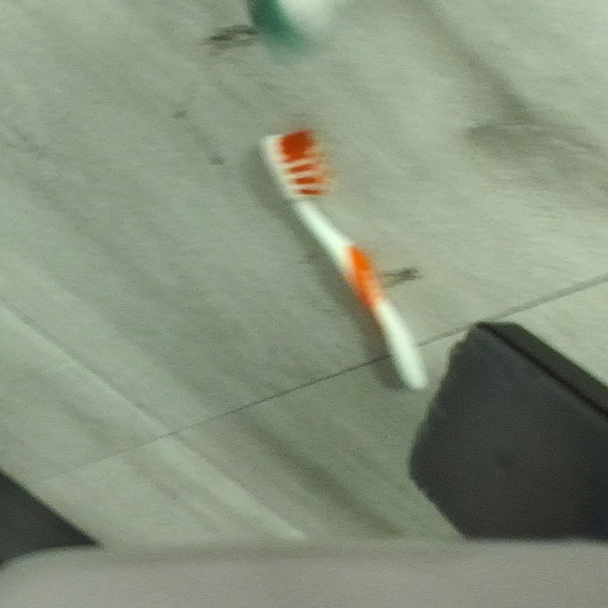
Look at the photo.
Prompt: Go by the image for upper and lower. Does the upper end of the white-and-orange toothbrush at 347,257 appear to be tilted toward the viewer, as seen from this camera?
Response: yes

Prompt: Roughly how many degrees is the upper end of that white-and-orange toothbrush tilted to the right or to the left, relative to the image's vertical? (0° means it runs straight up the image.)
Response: left by 32 deg

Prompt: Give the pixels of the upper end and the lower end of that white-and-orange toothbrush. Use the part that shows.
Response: 271,135 and 427,385

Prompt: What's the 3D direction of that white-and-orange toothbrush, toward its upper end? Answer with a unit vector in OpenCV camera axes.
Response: [-0.40, -0.66, -0.64]

